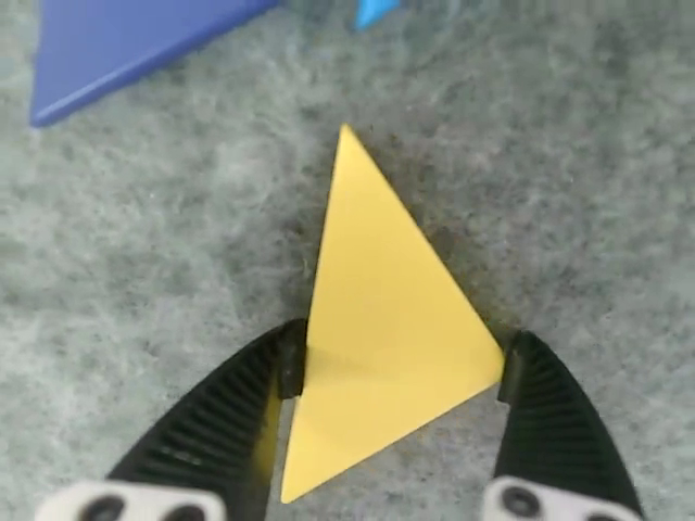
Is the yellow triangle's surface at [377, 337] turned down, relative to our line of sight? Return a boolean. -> true
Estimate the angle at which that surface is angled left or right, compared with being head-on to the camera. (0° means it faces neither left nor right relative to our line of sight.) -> 0°
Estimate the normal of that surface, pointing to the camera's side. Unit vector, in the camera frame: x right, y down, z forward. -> (-0.06, 0.35, -0.94)
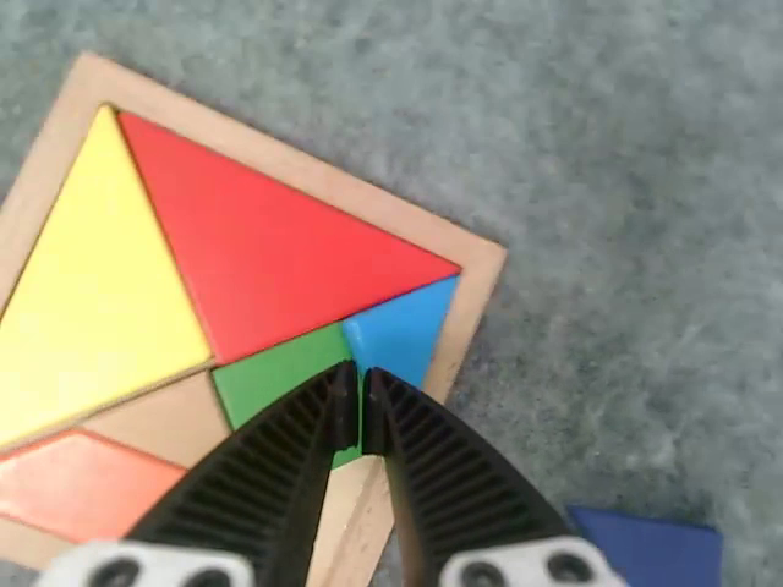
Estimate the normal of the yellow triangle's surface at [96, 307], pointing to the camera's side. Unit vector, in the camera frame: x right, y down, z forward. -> (0.13, 0.00, -0.99)
